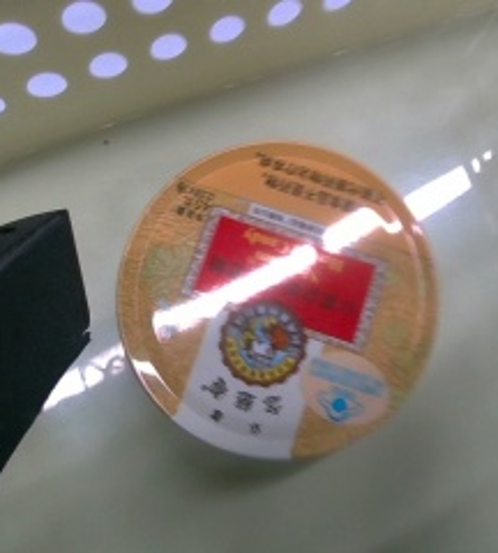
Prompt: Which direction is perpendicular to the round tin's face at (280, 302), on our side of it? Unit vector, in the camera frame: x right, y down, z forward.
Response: [-0.05, -0.19, -0.98]

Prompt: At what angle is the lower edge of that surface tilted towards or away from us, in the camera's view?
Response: Towards by 8 degrees

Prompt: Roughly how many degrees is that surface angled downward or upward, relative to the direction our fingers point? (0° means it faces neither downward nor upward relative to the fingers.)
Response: Up by 28 degrees

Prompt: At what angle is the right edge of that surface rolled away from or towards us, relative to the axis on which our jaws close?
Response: Away by 3 degrees

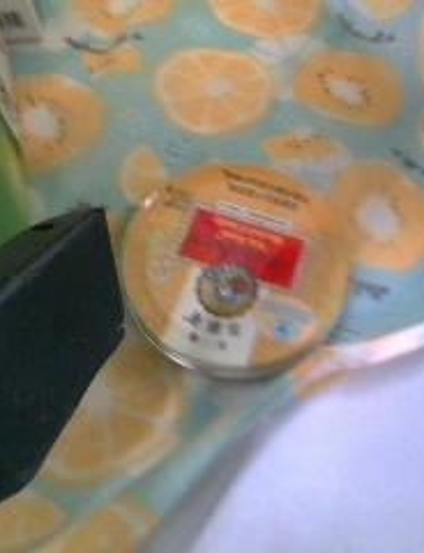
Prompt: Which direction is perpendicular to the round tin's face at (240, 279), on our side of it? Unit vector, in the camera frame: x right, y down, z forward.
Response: [-0.02, -0.38, -0.92]

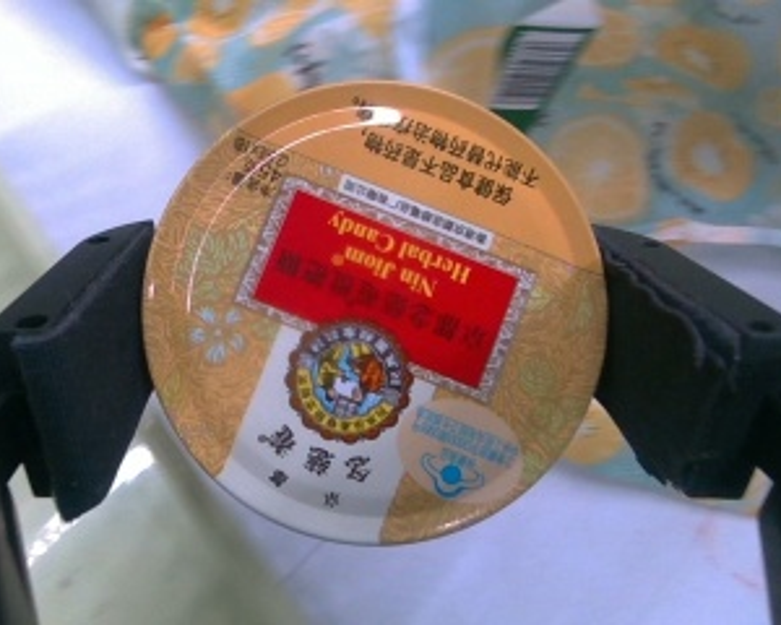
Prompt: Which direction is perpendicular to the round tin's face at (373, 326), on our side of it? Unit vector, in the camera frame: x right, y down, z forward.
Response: [0.11, -0.06, -0.99]

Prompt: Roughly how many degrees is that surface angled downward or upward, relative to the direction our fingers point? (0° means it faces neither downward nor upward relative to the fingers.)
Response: Up by 21 degrees

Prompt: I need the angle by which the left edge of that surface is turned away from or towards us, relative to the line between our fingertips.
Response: 0 degrees

